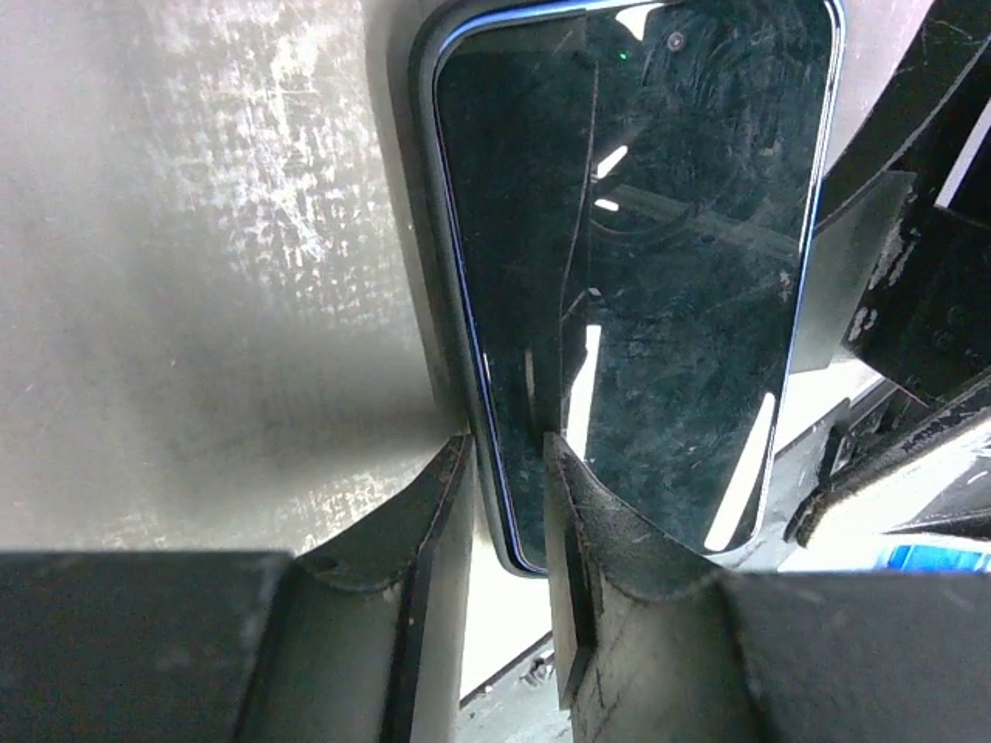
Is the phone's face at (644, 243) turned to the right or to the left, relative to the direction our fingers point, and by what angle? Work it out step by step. Normal (right, down, forward): (0.33, 0.45, -0.83)
Fingers: (0.02, -0.76, 0.65)
Result: 22° right
